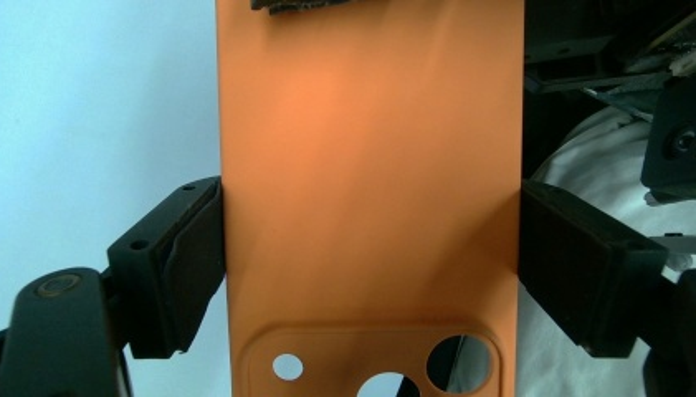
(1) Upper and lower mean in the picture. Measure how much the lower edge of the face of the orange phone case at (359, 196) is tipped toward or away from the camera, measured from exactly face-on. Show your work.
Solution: Normal (right, down, forward): [-0.01, 0.07, -1.00]
Result: 4° away from the camera
